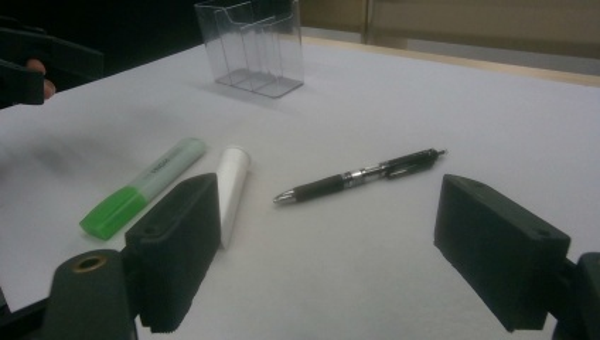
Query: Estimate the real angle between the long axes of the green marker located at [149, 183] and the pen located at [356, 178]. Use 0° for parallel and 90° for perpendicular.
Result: 49 degrees
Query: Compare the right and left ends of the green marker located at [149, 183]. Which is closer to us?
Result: the left end
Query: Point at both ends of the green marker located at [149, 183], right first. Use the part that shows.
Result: [200, 139] and [90, 234]
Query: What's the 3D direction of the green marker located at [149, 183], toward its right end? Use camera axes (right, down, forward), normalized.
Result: (0.38, -0.60, 0.70)
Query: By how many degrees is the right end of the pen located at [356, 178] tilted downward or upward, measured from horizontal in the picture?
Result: upward by 15 degrees
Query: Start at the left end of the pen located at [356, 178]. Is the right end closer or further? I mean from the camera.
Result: further
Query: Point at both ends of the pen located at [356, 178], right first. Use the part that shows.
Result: [447, 153] and [273, 200]
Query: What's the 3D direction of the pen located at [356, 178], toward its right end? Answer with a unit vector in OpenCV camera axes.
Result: (0.95, -0.24, 0.21)
